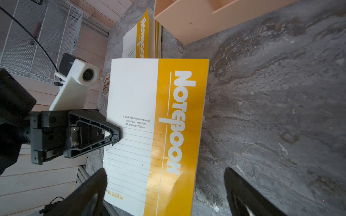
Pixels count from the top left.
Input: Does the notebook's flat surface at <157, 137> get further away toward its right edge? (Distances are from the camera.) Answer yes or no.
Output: No
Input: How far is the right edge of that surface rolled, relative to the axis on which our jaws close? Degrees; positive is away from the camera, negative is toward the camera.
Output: -21
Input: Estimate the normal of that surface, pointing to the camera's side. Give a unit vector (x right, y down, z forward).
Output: (-0.31, 0.00, -0.95)
